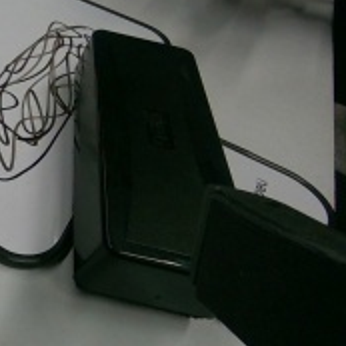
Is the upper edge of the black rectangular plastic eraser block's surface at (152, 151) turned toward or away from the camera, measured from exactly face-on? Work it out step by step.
Normal (right, down, forward): (0.48, -0.63, -0.61)
Result: Away from the camera.

